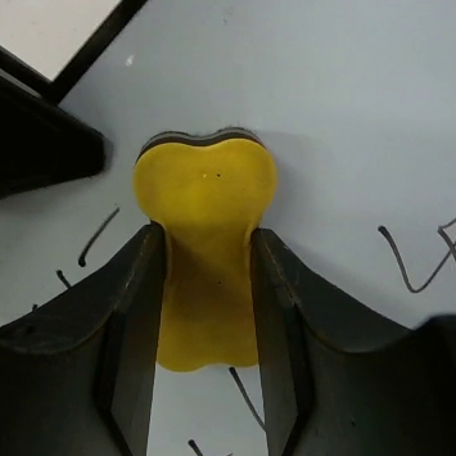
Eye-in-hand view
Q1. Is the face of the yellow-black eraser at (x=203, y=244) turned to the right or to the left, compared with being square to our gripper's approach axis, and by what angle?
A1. To the right by 3°

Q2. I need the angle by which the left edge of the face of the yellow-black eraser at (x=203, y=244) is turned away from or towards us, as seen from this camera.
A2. Towards us by 2°

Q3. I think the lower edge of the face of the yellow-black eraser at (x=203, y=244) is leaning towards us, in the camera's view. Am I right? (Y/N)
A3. N

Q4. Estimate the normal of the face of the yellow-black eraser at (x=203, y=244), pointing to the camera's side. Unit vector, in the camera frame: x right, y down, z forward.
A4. x=0.08, y=0.36, z=-0.93

